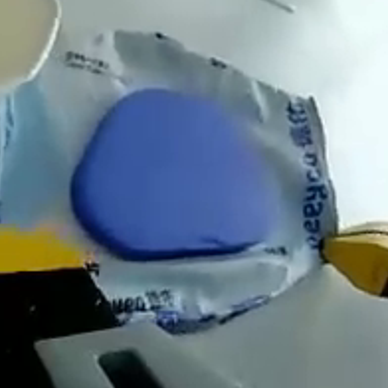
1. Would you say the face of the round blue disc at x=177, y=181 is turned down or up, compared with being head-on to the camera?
up
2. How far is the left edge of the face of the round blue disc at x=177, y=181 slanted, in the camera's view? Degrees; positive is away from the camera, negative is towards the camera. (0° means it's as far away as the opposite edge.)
-41
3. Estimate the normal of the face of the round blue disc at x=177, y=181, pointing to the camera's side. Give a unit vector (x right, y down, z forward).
(0.65, -0.31, -0.70)
